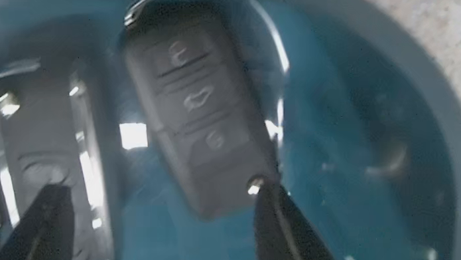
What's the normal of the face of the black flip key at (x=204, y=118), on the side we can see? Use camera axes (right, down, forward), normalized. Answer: [0.12, 0.49, -0.86]
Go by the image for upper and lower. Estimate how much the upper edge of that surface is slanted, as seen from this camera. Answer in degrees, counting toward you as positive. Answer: 28
